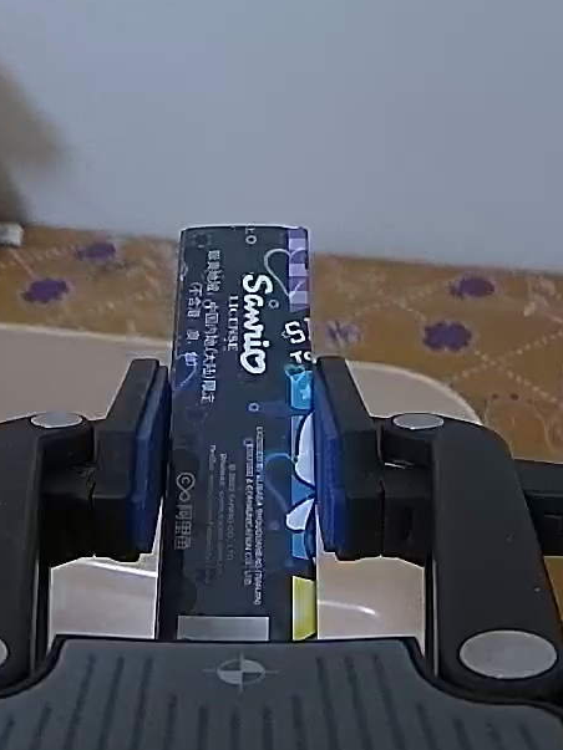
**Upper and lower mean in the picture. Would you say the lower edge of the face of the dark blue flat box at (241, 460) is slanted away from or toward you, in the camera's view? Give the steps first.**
Normal (right, down, forward): (-0.01, -0.57, -0.82)
Result: Toward me

